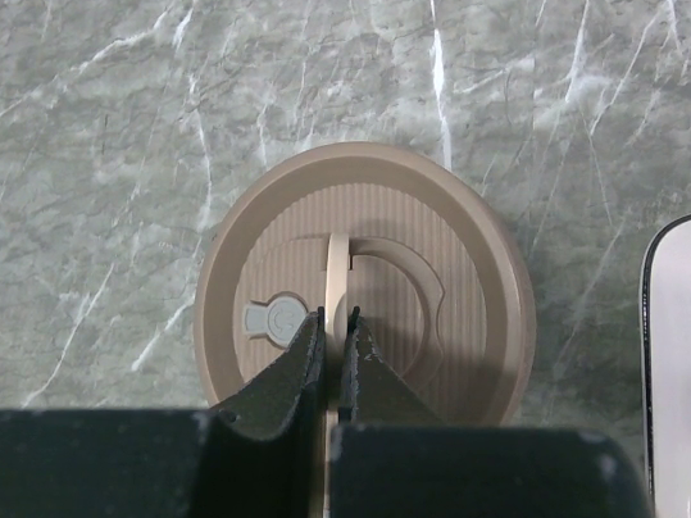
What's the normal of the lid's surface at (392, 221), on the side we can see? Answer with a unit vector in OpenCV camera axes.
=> [-0.16, -0.14, -0.98]
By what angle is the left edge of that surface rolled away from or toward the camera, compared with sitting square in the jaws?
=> away from the camera by 7°
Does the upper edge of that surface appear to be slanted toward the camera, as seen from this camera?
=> no
